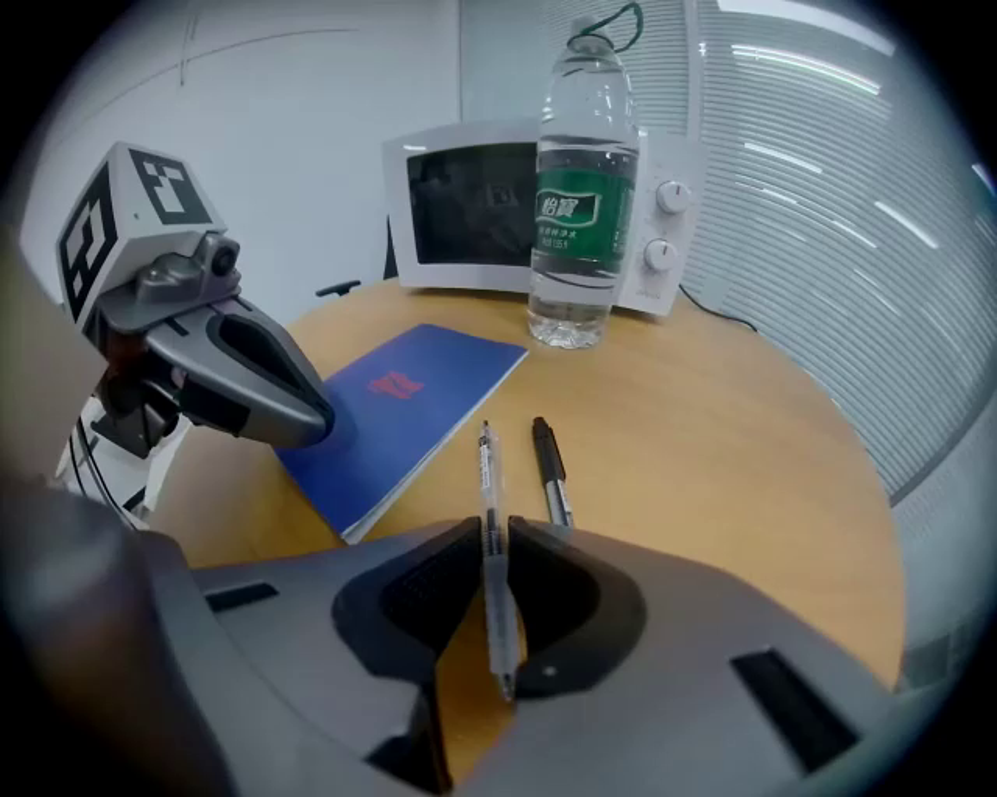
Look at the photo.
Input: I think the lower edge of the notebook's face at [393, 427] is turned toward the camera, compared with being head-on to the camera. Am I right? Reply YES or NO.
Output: YES
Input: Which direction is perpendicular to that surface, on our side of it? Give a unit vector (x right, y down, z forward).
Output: x=-0.01, y=-0.75, z=-0.66
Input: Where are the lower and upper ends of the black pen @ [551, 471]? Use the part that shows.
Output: [563, 528] and [538, 417]
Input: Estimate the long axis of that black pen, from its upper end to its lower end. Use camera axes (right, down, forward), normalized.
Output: x=0.07, y=0.70, z=-0.71
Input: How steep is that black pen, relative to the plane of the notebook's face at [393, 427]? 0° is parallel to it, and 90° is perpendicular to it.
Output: 3°.
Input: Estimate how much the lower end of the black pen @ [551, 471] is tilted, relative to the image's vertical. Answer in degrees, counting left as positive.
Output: -13
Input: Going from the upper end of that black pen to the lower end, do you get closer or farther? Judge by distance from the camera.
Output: Closer.
